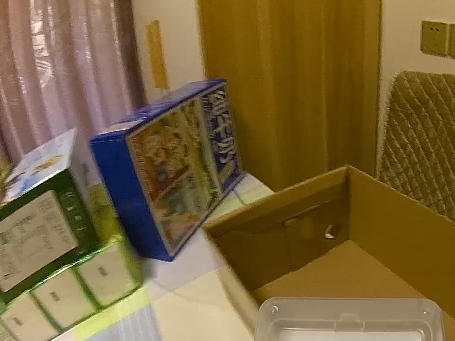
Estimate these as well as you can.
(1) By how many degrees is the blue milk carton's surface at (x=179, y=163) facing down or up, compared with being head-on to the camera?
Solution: 0 degrees.
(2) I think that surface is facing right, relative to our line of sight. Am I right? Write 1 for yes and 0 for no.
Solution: 1
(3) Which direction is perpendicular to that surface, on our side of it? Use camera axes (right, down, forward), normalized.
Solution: (0.84, 0.03, -0.53)
